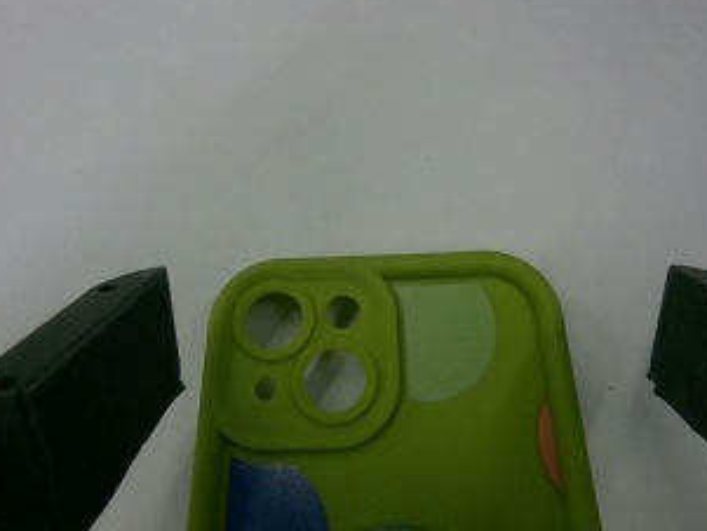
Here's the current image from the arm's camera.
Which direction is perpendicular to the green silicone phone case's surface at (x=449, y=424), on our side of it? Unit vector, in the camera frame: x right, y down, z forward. (-0.07, -0.36, -0.93)
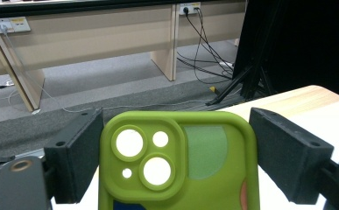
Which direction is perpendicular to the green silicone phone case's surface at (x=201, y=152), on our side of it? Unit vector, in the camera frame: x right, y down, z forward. (0.08, -0.07, -0.99)
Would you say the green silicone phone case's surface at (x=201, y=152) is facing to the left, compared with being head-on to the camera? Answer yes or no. No.
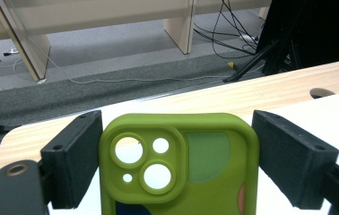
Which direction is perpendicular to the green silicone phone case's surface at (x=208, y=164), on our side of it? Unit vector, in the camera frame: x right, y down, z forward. (0.05, 0.08, -1.00)
